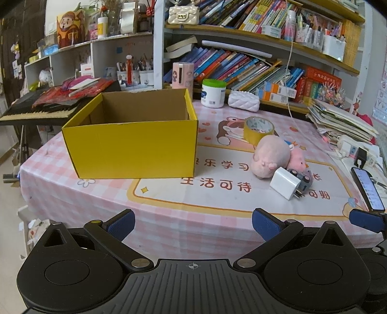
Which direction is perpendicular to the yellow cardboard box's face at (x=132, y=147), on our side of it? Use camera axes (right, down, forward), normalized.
x=0.12, y=0.59, z=-0.80

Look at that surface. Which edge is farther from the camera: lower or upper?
the lower edge

